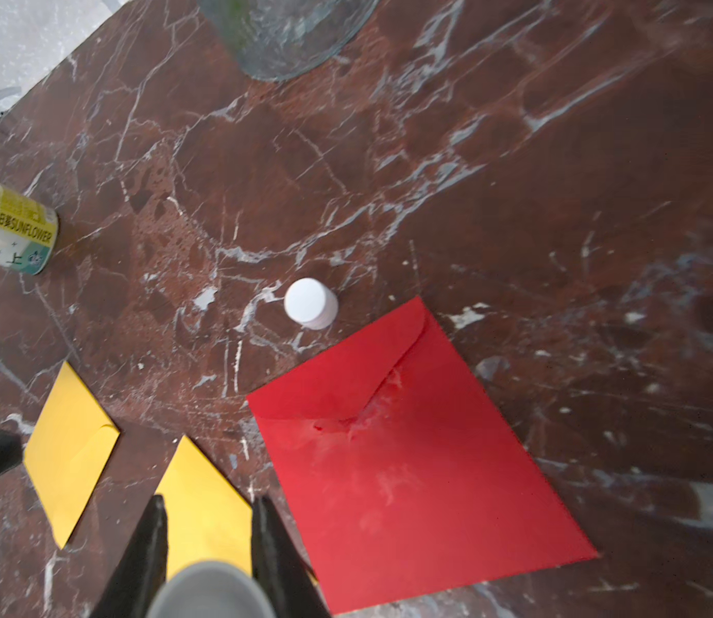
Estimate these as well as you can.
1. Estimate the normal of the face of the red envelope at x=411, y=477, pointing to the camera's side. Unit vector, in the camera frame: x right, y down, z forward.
x=-0.21, y=-0.19, z=-0.96
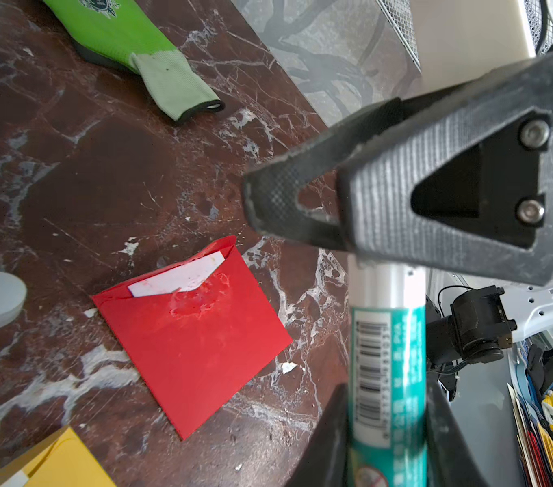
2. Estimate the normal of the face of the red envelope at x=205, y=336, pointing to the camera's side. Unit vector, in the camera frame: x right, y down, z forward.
x=0.55, y=-0.41, z=-0.73
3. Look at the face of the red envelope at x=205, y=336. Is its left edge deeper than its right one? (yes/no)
No.
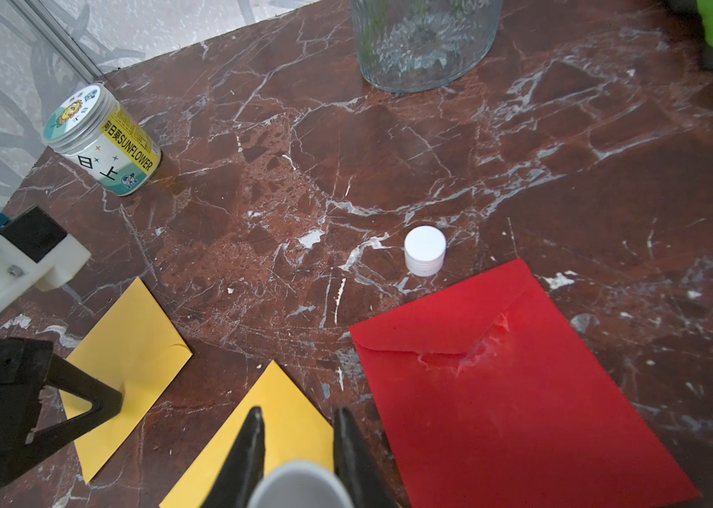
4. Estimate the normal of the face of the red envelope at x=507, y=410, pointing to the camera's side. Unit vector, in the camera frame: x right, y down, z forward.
x=-0.14, y=-0.44, z=-0.89
